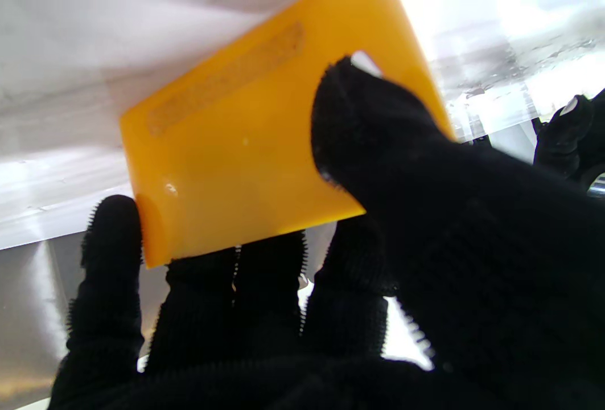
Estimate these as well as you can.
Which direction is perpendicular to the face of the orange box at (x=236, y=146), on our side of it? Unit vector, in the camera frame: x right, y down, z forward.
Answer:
x=-0.22, y=0.04, z=-0.97
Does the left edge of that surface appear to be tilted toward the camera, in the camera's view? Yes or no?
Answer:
No
